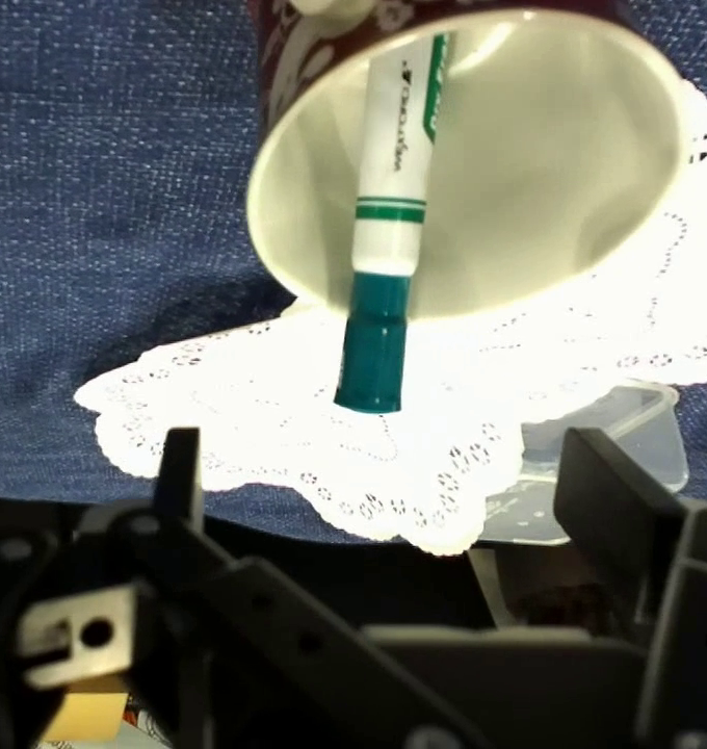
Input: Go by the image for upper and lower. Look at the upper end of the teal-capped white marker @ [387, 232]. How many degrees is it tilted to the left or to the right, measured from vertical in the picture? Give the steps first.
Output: Ends: upper [411, 34]; lower [365, 412]
Result: 7 degrees right
